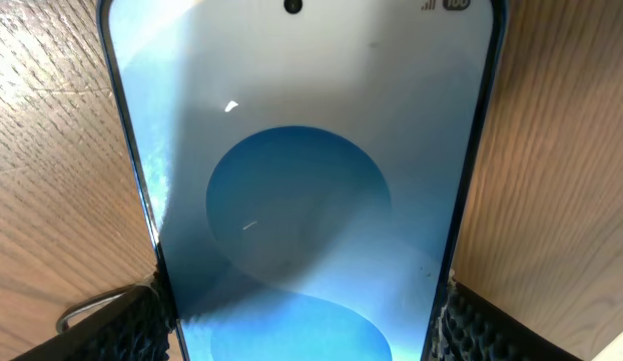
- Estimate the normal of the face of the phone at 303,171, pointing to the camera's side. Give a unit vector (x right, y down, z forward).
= (-0.04, 0.41, -0.91)
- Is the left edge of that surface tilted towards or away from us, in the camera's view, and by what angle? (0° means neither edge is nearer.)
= 4° away from us
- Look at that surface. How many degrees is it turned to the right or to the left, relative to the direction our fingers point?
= 3° to the left
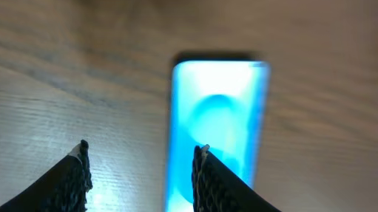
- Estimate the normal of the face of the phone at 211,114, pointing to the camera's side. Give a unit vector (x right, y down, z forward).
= (0.31, 0.30, -0.90)
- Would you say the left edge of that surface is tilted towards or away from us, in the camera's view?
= Towards us
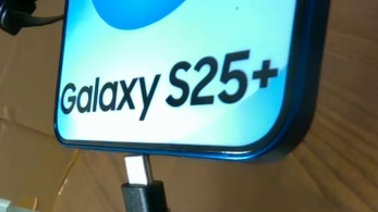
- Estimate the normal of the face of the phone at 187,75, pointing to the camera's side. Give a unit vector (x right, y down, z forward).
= (-0.63, -0.23, -0.74)
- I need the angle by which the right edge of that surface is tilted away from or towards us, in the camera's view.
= 42° towards us
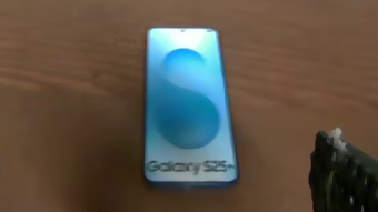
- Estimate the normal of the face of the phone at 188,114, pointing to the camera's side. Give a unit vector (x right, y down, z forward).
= (0.10, -0.47, -0.88)
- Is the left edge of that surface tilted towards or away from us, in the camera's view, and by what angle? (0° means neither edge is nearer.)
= 6° towards us
